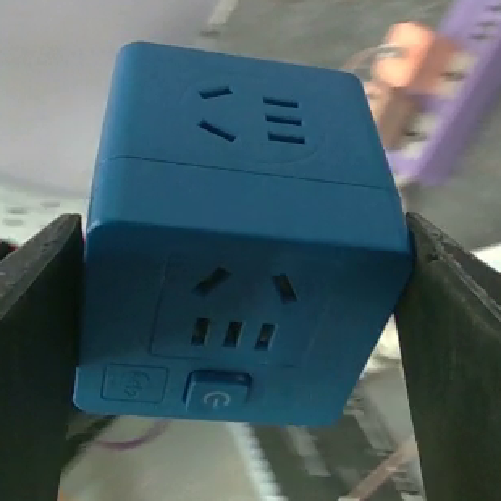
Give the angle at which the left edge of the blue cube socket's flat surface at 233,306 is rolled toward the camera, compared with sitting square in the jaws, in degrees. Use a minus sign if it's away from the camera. 4
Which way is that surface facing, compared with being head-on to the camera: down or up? Down.
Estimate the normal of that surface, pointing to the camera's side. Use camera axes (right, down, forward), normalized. [0.06, 0.67, -0.74]
